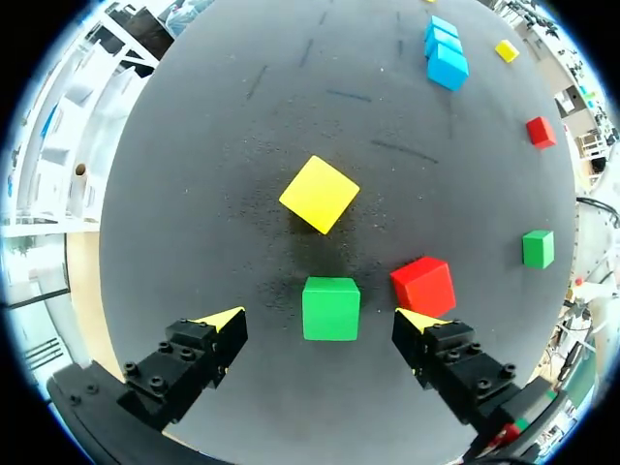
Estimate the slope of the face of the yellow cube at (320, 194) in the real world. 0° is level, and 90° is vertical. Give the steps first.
Normal (right, down, forward): x=0.00, y=-0.02, z=-1.00
Up: x=-0.07, y=0.01, z=-1.00
Result: 4°
